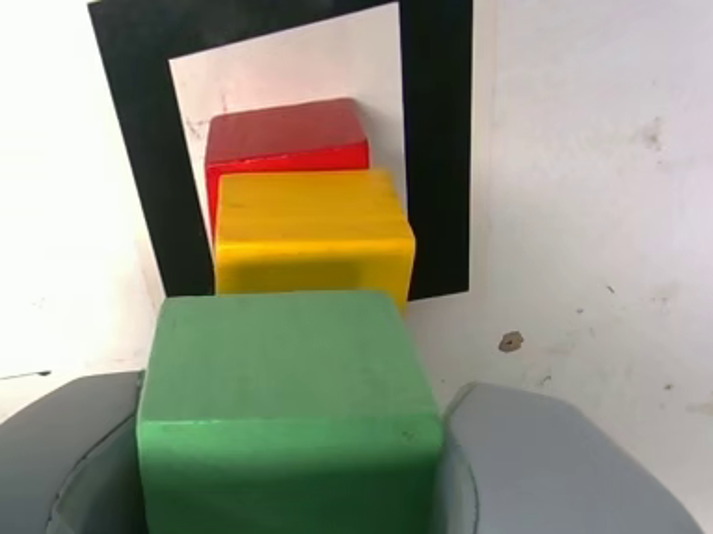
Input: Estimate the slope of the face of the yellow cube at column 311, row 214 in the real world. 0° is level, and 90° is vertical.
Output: 90°
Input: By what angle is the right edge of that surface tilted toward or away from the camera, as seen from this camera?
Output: away by 5°
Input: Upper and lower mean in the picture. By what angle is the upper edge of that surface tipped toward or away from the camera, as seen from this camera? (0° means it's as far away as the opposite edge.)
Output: away by 67°
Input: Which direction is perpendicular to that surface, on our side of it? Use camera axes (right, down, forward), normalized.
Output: (0.07, -0.89, -0.45)
